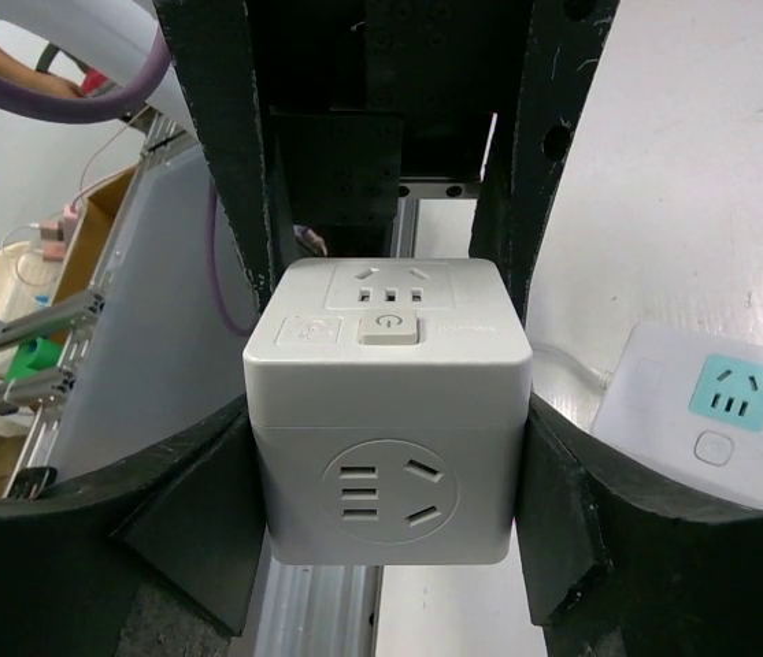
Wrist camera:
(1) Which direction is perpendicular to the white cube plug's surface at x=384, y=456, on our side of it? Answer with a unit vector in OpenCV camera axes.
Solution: [-0.06, 0.41, -0.91]
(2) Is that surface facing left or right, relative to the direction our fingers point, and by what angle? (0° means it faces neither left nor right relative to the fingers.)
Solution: 0°
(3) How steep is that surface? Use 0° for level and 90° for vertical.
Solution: 59°
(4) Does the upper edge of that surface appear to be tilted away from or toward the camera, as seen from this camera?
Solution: toward the camera
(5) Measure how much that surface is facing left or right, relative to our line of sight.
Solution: left by 4°
